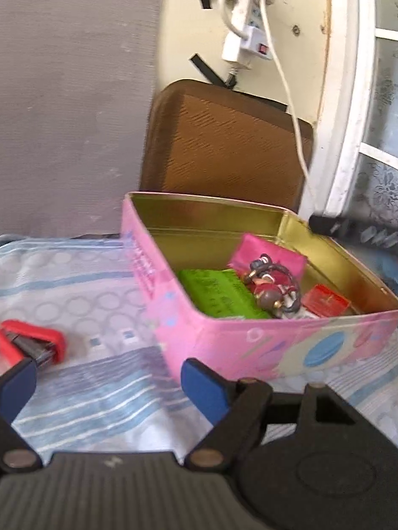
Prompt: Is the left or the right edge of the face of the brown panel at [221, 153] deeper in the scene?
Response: The right edge

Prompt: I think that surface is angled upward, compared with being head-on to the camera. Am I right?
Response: No

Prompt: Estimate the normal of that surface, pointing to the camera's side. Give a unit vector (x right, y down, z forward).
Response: [0.46, 0.52, -0.71]

